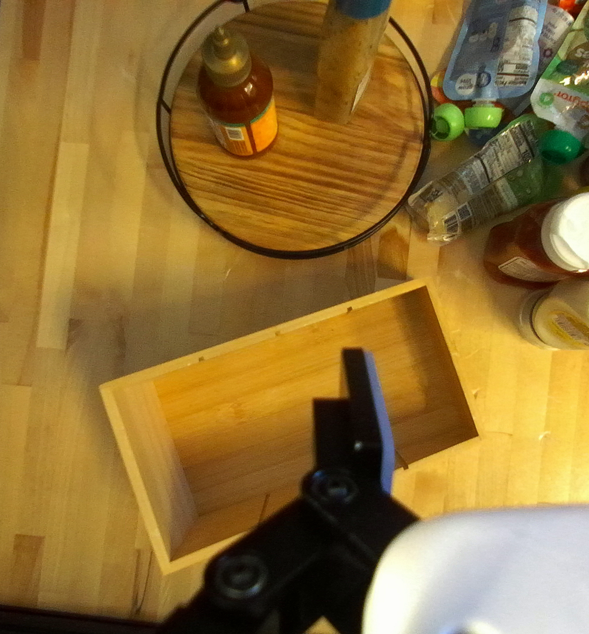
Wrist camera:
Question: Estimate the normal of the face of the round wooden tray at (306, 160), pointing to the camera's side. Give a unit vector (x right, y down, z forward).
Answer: [-0.03, -0.03, -1.00]

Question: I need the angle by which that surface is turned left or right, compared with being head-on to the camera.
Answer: 1 degree left.

